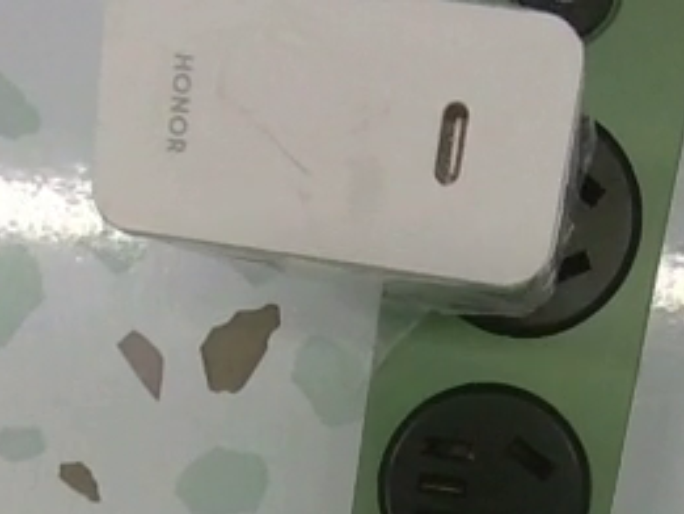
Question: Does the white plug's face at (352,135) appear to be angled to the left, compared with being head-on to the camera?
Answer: yes

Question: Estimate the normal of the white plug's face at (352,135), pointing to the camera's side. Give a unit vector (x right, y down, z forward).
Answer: (-0.17, -0.07, -0.98)

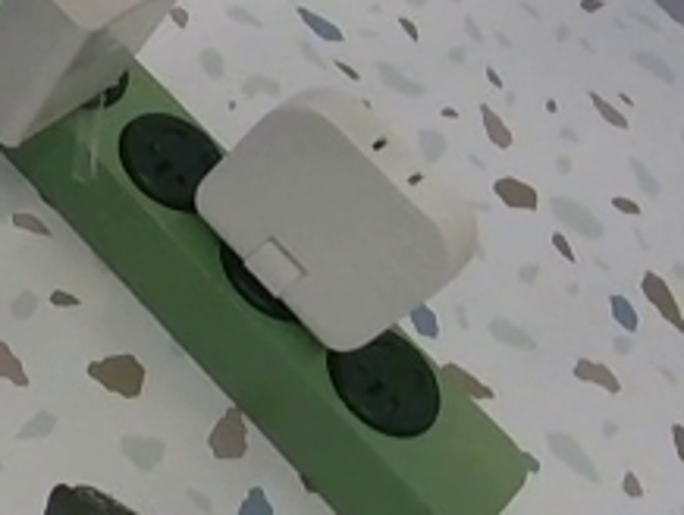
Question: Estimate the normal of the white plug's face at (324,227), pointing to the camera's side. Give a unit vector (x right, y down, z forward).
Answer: (-0.45, 0.40, -0.80)

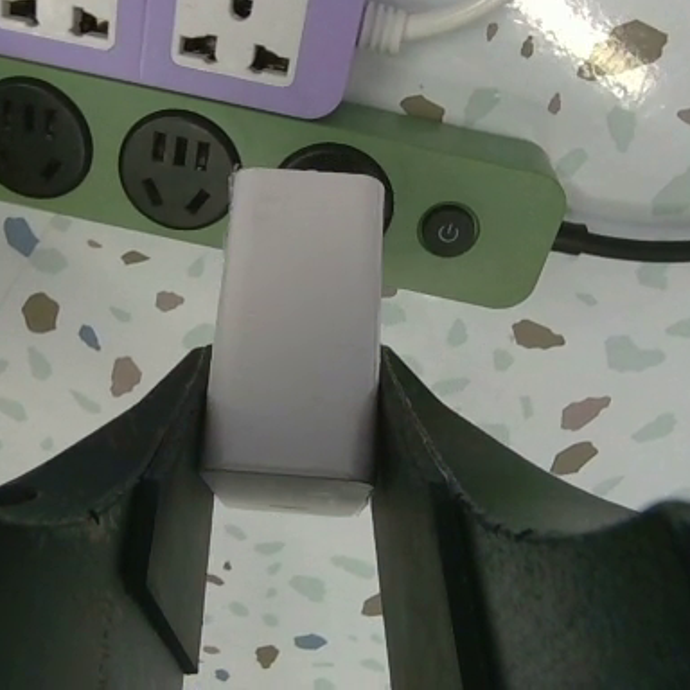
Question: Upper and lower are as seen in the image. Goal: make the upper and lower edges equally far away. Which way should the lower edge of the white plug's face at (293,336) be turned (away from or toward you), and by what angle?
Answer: turn it away from me by 19 degrees

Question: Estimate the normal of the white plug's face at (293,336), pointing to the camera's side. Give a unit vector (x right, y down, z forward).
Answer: (0.06, -0.31, -0.95)

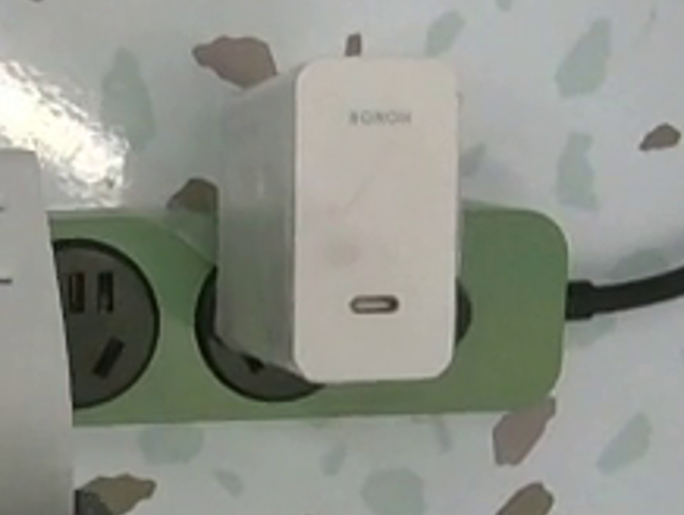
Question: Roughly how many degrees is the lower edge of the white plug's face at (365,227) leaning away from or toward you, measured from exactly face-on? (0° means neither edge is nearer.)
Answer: away by 1 degree

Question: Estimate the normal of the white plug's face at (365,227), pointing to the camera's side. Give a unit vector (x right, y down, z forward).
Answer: (0.32, 0.03, -0.95)

